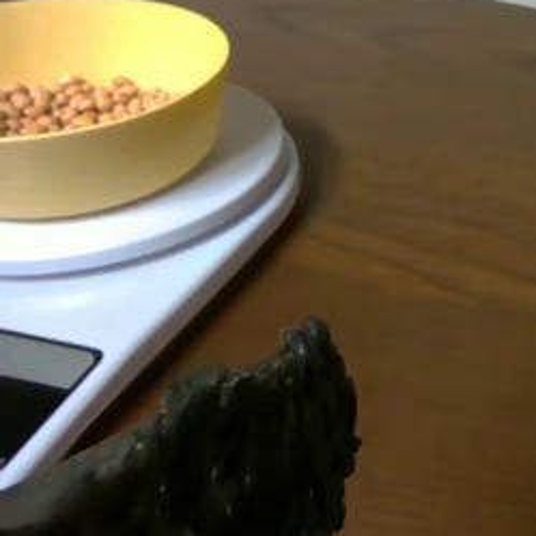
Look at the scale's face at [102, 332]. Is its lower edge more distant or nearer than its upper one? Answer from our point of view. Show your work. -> Normal (right, down, forward): x=-0.15, y=-0.69, z=-0.71
Result: Nearer
